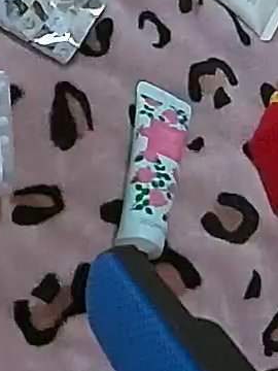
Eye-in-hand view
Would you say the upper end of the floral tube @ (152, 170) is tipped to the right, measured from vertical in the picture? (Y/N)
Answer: Y
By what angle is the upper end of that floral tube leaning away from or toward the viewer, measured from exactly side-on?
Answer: 39 deg away
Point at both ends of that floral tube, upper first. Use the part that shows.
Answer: (165, 84) and (135, 255)
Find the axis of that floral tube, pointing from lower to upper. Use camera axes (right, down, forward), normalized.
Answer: [0.15, -0.79, 0.60]
